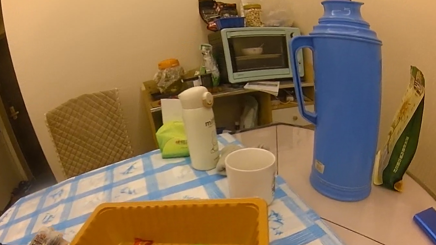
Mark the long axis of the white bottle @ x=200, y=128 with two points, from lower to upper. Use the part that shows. x=208, y=170 and x=192, y=87
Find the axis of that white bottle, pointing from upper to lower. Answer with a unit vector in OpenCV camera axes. x=0.14, y=0.95, z=0.28
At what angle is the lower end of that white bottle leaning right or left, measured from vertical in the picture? Right by 11°.
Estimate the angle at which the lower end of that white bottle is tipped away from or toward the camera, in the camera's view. Away by 18°.
